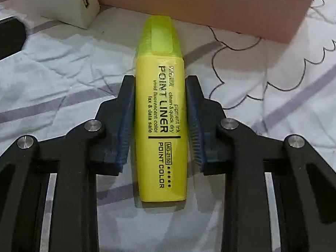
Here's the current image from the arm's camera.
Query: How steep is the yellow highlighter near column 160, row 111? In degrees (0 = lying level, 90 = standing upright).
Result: 6°
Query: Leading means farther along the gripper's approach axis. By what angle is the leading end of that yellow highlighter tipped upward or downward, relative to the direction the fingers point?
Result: Up by 41°
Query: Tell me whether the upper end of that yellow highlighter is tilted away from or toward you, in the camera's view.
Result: Away
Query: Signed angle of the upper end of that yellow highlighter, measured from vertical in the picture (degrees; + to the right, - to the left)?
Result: 0
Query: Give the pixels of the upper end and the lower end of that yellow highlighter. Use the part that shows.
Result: column 160, row 15 and column 161, row 205
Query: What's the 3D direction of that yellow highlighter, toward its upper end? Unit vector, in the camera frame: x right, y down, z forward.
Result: [-0.01, -0.99, 0.16]
